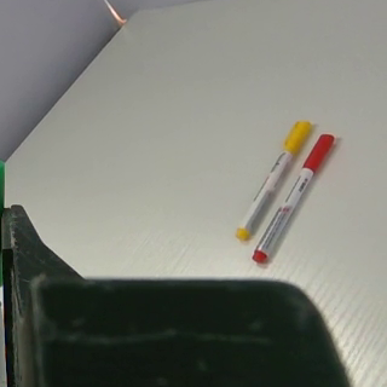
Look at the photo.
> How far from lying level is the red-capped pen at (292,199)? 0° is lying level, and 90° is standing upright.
1 deg
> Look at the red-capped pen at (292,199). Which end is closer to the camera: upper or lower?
the lower end
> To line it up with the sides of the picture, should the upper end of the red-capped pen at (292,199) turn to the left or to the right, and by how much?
turn it to the left by 30 deg
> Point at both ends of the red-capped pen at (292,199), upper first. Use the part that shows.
(329,134) and (257,262)
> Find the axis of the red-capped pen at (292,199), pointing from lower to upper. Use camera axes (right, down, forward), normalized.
x=0.48, y=-0.77, z=0.43
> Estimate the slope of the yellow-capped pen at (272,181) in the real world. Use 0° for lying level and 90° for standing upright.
1 deg
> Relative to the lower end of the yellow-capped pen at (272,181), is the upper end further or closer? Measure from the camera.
further
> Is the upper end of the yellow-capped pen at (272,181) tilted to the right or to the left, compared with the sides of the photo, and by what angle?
to the right by 29 deg
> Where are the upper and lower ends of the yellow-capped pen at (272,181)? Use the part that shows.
(306,120) and (240,239)
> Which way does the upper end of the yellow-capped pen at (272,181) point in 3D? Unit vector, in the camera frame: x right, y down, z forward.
x=0.46, y=-0.79, z=0.41
